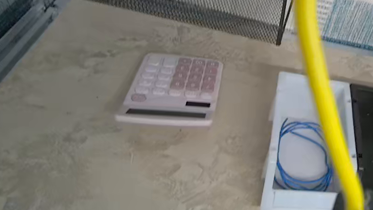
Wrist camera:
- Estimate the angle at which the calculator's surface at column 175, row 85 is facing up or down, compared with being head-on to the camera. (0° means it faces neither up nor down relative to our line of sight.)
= 46 degrees up.
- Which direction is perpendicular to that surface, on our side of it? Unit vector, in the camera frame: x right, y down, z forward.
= x=0.02, y=-0.68, z=-0.73
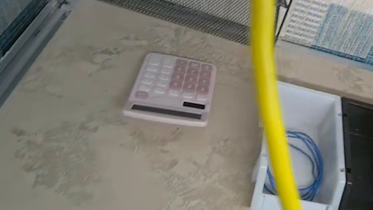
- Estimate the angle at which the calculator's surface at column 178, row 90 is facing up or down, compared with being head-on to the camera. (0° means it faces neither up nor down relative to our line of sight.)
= 45 degrees up.
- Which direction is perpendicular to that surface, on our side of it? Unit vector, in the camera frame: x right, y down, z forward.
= x=0.08, y=-0.67, z=-0.73
